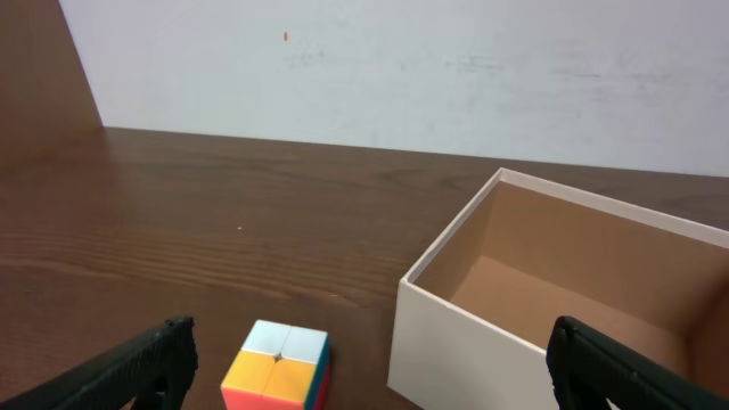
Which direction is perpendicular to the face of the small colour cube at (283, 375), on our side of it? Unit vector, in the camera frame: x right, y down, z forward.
x=0.05, y=-0.84, z=-0.54
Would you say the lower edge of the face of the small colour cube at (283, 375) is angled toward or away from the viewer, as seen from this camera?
toward
